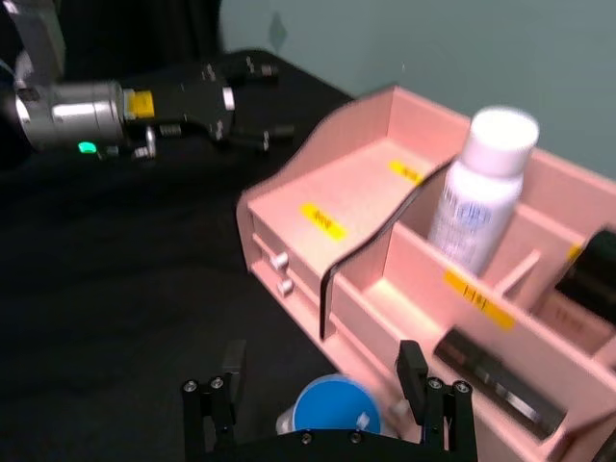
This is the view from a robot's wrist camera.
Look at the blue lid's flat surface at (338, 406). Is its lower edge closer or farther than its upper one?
closer
